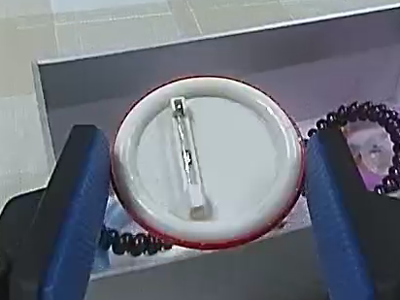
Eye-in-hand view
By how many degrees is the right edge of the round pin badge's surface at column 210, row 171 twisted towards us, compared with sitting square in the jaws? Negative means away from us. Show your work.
Normal (right, down, forward): [0.01, -0.40, -0.92]
Line between the fingertips: [1.00, 0.00, 0.01]
Result: 0
